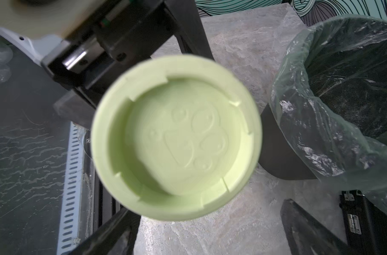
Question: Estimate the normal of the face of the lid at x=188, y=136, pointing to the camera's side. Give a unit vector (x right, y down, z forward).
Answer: (0.02, 0.22, -0.97)

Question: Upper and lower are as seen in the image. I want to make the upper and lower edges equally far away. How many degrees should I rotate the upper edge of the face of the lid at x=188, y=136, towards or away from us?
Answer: turn it away from us by 16°

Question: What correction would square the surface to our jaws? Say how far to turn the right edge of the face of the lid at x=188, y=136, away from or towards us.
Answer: turn it towards us by 7°

